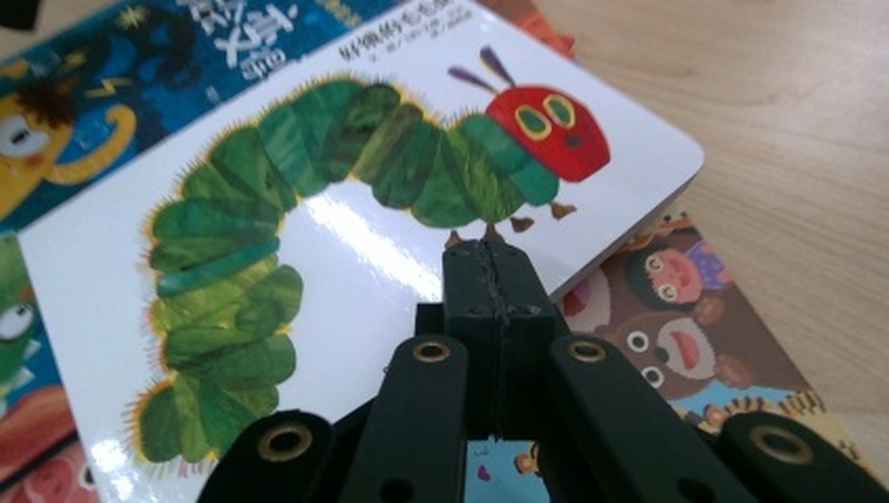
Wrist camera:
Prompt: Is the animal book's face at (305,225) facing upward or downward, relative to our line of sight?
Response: Up

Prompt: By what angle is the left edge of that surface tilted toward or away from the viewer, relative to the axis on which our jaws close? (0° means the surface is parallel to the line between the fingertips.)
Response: Away by 7 degrees

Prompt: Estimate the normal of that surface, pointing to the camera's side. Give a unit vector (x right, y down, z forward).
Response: (-0.12, -0.47, -0.87)

